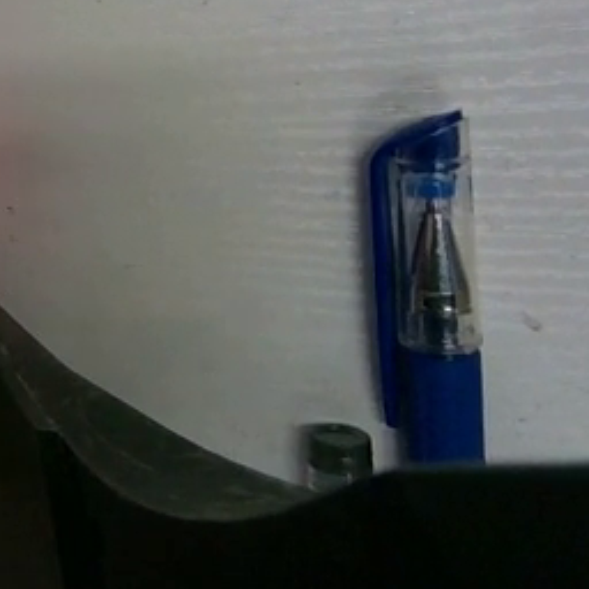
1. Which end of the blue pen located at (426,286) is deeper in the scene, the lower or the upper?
lower
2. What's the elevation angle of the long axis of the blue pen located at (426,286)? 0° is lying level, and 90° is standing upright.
0 degrees
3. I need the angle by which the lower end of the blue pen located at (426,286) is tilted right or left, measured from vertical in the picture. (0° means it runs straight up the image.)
4 degrees right
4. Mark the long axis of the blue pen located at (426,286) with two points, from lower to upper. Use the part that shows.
(439,463) and (412,116)
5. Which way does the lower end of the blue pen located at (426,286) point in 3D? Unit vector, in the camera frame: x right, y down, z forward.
x=0.07, y=0.95, z=0.30
